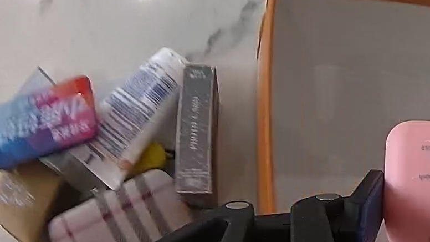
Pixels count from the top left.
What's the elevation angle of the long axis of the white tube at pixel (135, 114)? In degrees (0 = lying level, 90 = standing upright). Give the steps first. Ends: lower (96, 177); upper (180, 54)
Axis, upper to lower (right, down, forward): (-0.52, 0.77, -0.37)
Up: (-0.03, -0.38, -0.93)
Result: 4 deg.
